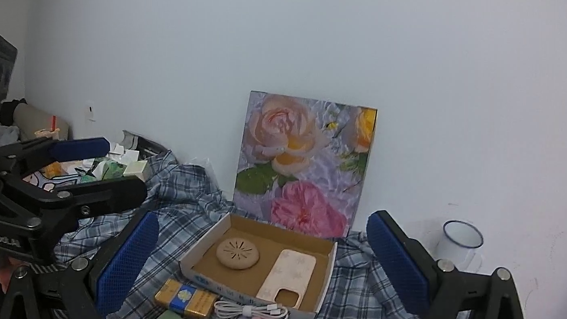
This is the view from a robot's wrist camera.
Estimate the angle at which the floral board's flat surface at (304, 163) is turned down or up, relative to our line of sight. down by 5 degrees
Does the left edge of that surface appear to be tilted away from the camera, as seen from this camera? yes
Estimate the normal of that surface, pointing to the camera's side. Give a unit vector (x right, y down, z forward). x=-0.38, y=0.06, z=-0.92
